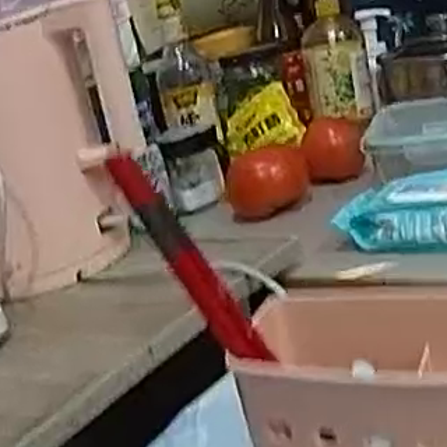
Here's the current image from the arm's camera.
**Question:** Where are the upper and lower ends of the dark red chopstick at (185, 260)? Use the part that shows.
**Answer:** (112, 149) and (261, 370)

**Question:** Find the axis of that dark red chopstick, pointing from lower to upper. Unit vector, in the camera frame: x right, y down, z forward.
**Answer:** x=-0.53, y=-0.82, z=-0.22

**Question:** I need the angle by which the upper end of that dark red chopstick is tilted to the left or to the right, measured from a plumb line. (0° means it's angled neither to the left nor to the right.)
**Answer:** Left by 19°

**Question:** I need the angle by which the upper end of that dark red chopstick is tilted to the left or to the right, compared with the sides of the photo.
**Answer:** Left by 34°

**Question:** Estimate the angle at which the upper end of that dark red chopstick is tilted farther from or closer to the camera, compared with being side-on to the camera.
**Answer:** Closer by 14°

